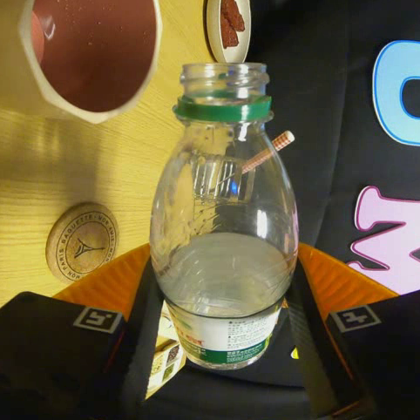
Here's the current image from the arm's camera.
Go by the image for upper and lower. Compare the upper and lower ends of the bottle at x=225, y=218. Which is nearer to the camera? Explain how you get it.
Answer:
Ends: upper x=228, y=63; lower x=222, y=369
Axis, lower to upper (right, down, forward): [0.01, -0.94, -0.33]
Result: The upper end.
